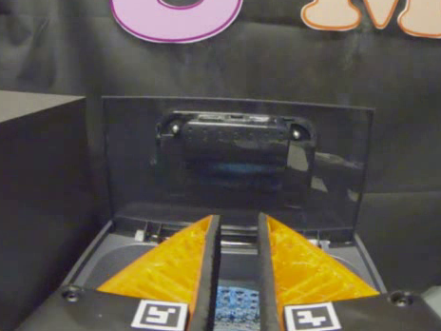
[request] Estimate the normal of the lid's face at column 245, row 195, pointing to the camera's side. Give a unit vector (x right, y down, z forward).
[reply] (-0.11, 0.40, -0.91)
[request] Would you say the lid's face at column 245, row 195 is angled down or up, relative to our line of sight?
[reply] Down.
